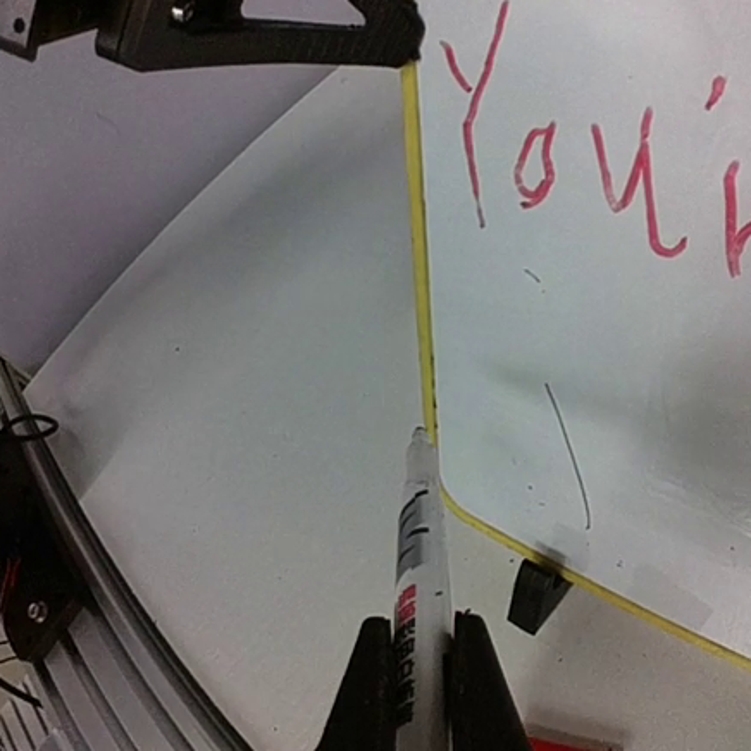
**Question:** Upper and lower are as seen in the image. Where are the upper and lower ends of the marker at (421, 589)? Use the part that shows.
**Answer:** (423, 428) and (419, 750)

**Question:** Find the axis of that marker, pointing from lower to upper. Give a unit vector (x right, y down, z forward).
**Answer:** x=0.08, y=-0.35, z=0.93

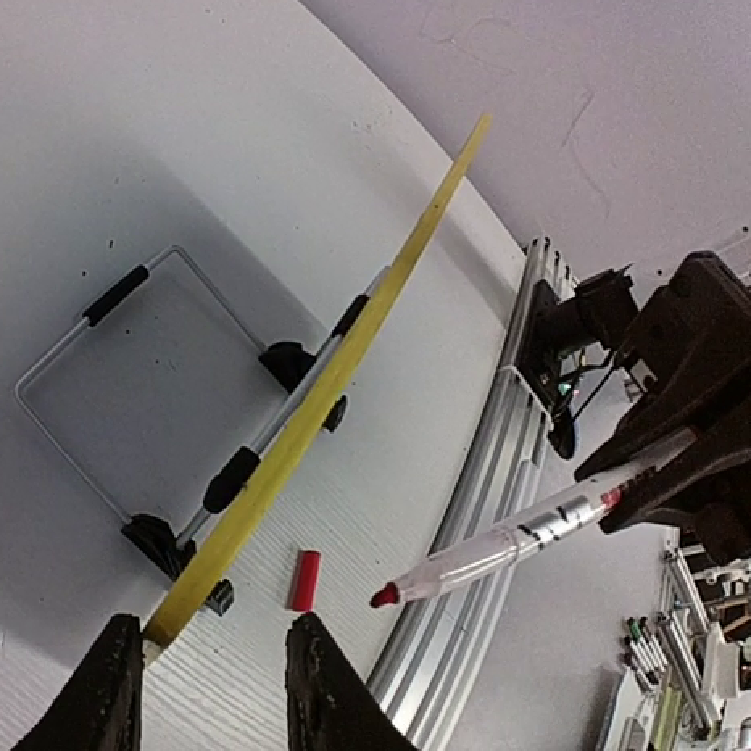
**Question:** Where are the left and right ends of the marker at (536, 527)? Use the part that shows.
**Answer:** (371, 604) and (692, 431)

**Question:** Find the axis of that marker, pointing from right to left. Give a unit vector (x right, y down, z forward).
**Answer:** x=-0.84, y=0.19, z=-0.52

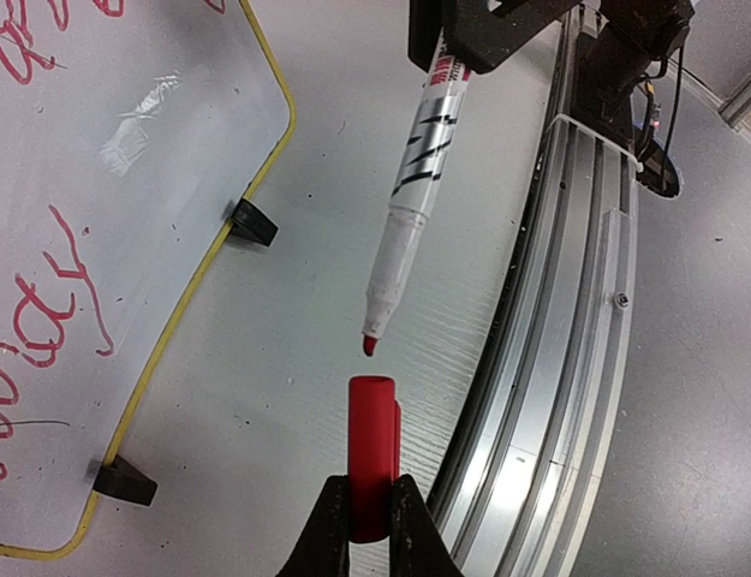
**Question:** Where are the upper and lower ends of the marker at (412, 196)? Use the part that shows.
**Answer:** (457, 37) and (366, 355)

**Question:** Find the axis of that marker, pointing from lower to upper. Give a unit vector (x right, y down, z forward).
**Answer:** x=0.28, y=-0.96, z=0.00

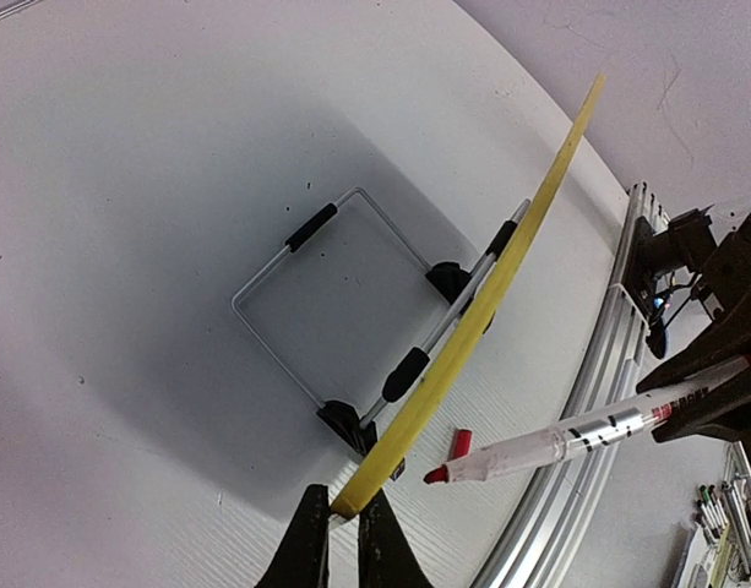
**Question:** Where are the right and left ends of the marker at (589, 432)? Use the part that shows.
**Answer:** (747, 362) and (425, 479)

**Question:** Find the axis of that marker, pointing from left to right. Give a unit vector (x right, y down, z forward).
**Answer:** x=0.98, y=-0.13, z=0.16

